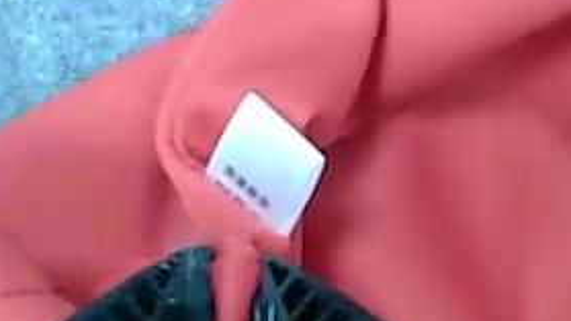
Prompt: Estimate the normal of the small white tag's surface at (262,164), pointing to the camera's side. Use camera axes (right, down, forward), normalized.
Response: [0.08, 0.15, -0.99]

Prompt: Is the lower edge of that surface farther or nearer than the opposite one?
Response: Farther.

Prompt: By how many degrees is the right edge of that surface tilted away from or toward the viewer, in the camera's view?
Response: Away by 3°.

